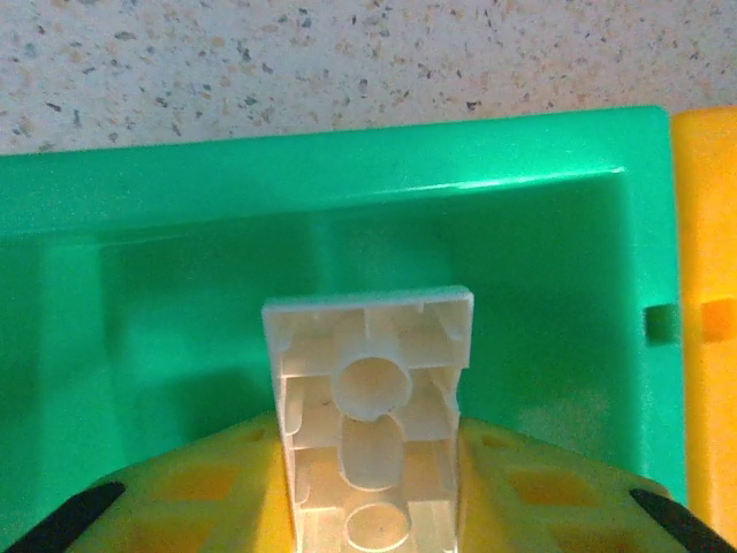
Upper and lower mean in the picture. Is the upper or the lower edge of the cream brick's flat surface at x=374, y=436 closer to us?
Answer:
upper
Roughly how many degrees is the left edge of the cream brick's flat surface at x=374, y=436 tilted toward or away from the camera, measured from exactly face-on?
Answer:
toward by 1°
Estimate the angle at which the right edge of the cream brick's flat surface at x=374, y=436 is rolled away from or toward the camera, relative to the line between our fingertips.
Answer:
away by 2°
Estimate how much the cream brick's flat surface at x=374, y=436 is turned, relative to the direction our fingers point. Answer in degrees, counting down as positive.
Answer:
-22
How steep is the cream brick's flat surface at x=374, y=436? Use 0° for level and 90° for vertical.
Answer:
11°
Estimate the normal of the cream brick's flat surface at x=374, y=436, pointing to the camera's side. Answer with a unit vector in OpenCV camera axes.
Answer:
(0.01, 0.09, -1.00)
